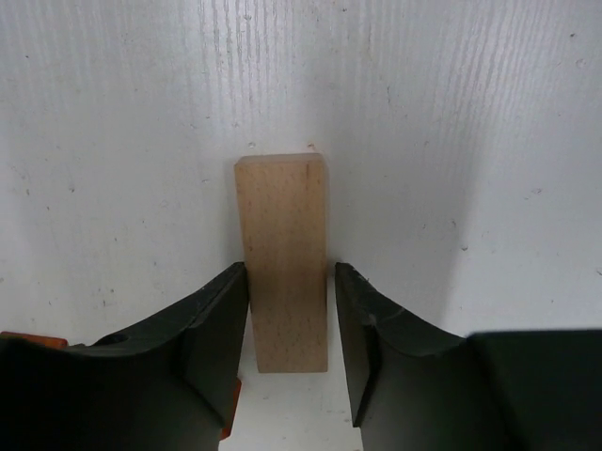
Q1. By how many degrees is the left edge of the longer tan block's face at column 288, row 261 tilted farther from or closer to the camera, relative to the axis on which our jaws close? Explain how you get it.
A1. Normal (right, down, forward): [-0.03, 0.35, -0.94]
Line between the fingertips: [1.00, -0.01, -0.01]
Result: 1 degree farther from the camera

